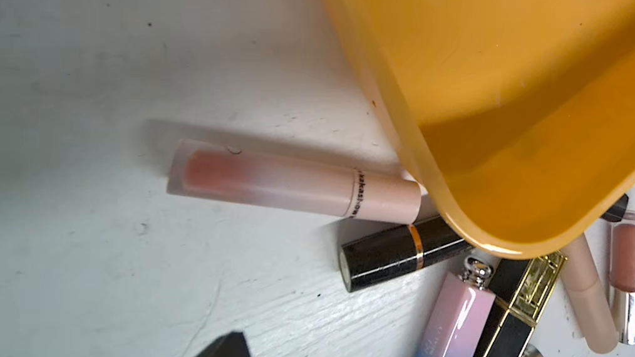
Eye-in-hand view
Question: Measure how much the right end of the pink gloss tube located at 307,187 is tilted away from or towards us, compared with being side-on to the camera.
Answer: 10° away from us

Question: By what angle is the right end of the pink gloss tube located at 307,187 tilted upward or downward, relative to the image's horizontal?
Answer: 9° downward

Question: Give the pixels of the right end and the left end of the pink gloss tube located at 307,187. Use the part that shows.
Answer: 420,204 and 171,166

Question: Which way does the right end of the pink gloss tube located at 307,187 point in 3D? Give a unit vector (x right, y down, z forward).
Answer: [0.97, 0.18, 0.17]

